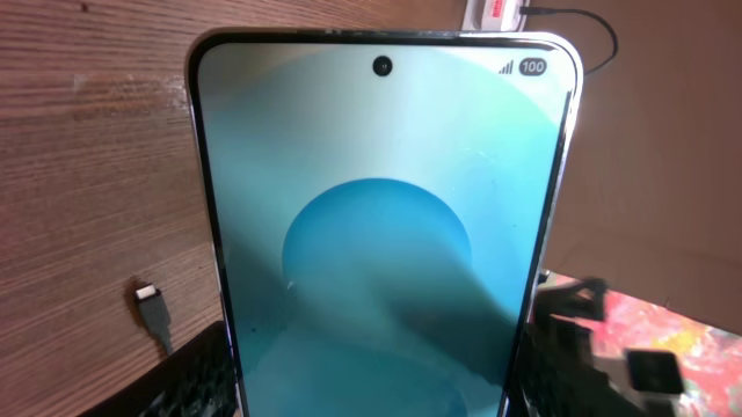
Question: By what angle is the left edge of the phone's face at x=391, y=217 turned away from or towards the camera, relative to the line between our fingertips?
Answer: Towards the camera by 1 degree.

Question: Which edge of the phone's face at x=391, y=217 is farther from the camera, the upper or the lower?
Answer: The lower edge.

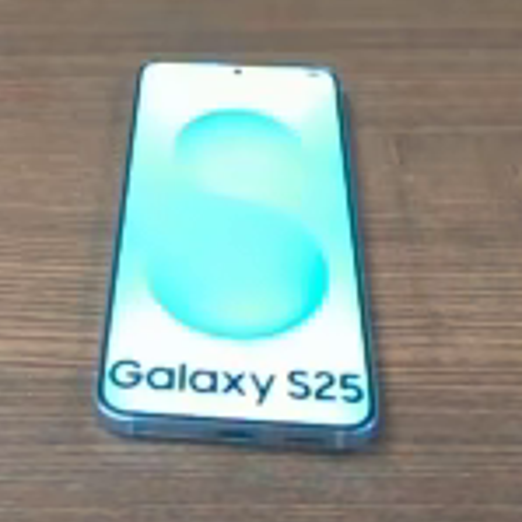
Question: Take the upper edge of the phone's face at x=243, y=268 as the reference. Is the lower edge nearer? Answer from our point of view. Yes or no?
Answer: Yes.

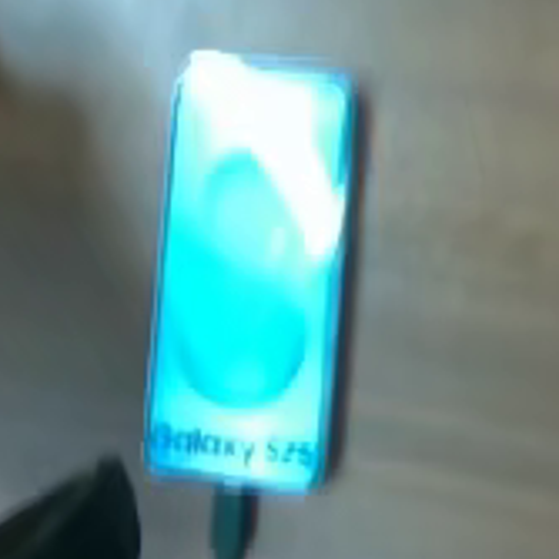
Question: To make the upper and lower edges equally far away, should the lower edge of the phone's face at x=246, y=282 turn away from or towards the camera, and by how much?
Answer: Turn it towards the camera by 1 degree.

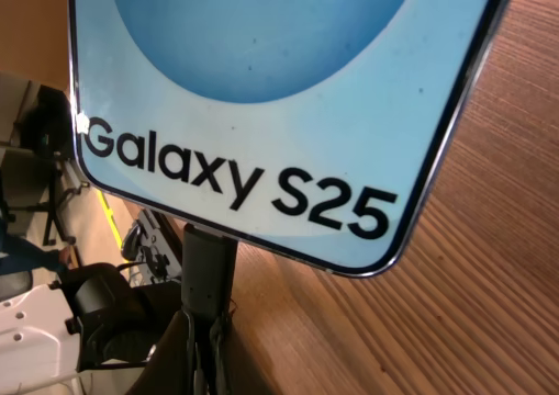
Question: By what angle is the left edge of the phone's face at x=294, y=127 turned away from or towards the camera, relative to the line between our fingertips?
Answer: Away from the camera by 23 degrees.

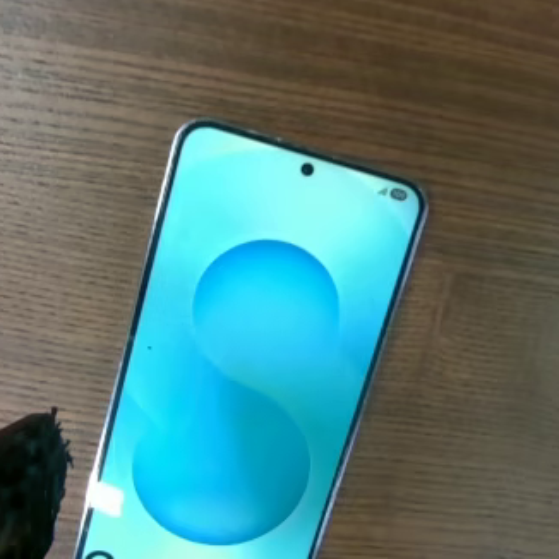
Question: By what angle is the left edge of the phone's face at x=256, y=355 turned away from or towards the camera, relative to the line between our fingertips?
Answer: Towards the camera by 7 degrees.

